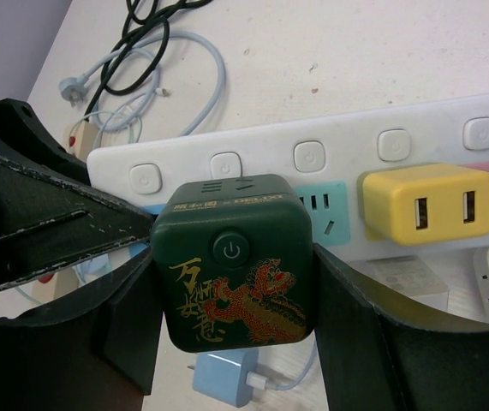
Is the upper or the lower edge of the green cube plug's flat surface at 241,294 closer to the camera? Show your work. Normal (right, down, forward): (0.03, 0.23, -0.97)
Result: The upper edge
